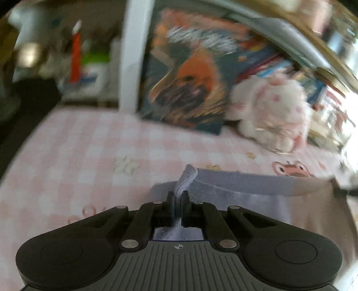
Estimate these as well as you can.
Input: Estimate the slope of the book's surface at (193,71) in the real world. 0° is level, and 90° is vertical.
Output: 75 degrees
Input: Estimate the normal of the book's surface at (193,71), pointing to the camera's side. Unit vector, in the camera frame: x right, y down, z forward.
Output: (-0.09, 0.39, -0.92)
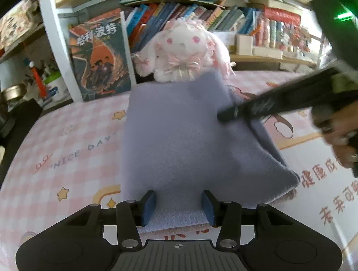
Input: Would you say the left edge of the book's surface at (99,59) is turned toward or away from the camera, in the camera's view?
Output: away from the camera
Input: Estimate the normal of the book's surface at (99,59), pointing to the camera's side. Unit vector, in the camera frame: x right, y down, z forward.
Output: (-0.09, 0.46, -0.88)
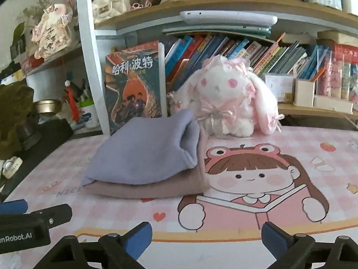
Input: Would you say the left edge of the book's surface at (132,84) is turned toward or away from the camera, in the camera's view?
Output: away from the camera
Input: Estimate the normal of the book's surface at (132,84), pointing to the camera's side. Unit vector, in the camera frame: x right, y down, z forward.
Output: (-0.39, 0.17, -0.91)
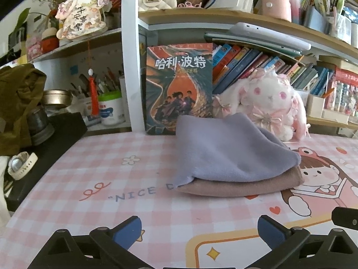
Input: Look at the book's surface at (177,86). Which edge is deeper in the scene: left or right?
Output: the left edge
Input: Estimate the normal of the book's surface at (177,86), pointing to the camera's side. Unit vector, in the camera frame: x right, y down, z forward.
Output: (-0.27, 0.14, -0.95)
